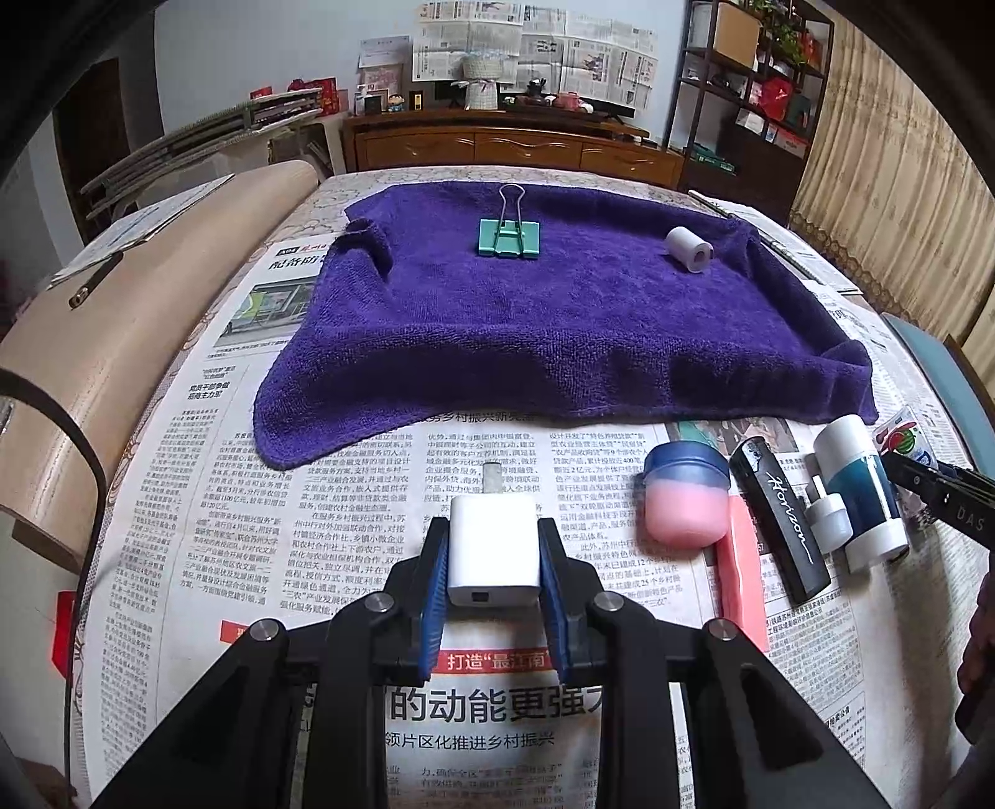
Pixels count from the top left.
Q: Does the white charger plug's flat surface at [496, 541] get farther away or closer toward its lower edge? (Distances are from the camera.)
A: Closer.
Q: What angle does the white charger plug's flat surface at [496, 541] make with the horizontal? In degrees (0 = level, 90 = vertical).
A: 2 degrees.
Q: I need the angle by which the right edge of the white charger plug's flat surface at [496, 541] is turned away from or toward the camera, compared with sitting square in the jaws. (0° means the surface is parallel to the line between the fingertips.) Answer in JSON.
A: {"direction": "none", "degrees": 0}
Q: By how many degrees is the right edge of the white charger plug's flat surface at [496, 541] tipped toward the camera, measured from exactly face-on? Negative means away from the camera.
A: -1
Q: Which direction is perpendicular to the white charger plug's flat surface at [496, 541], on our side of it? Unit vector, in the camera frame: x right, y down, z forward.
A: x=0.02, y=-0.68, z=-0.73
